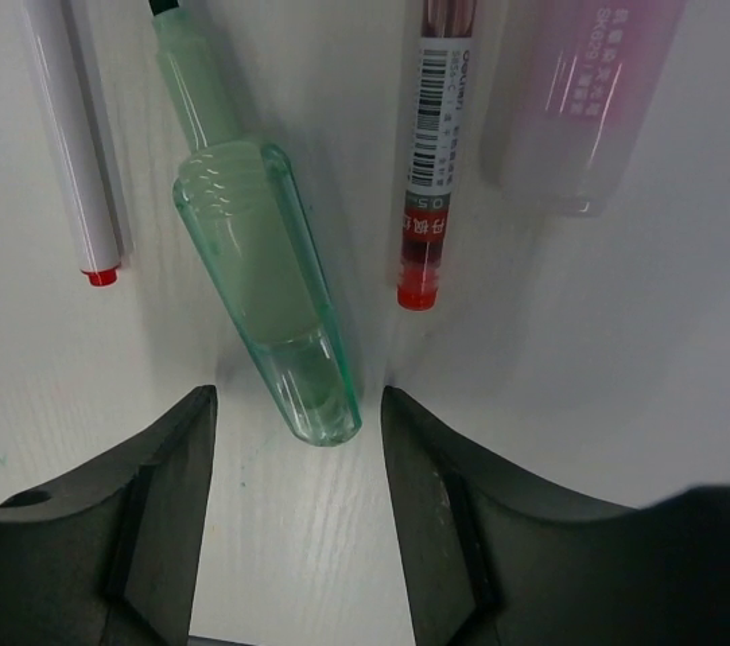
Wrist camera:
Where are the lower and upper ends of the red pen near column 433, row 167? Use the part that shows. column 413, row 310 and column 457, row 0
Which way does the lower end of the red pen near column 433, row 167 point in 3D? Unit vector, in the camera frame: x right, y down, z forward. x=-0.08, y=0.85, z=0.51
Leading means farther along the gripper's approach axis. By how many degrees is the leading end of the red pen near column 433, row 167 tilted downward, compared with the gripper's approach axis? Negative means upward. -72
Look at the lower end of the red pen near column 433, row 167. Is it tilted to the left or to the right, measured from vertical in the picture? left
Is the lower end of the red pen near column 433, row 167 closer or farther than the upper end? farther
